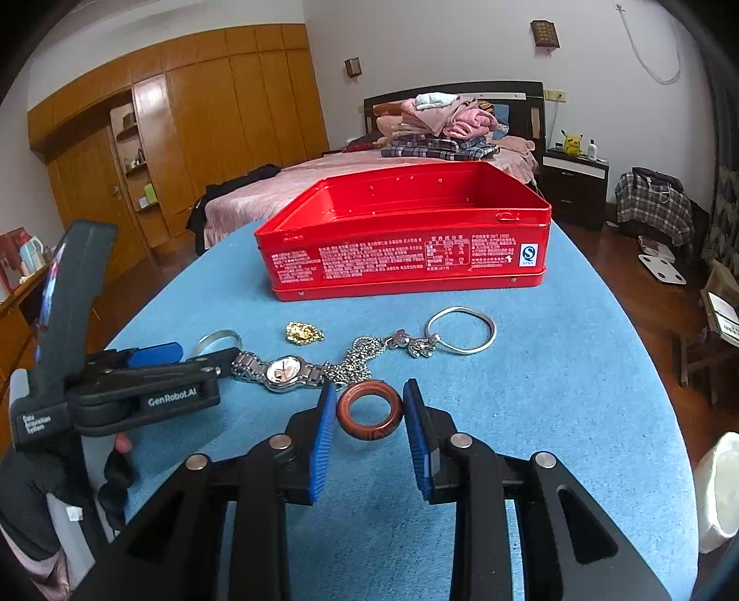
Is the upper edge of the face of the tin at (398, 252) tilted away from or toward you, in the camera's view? toward
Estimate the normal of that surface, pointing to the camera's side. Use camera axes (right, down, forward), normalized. x=-0.13, y=0.57, z=-0.81
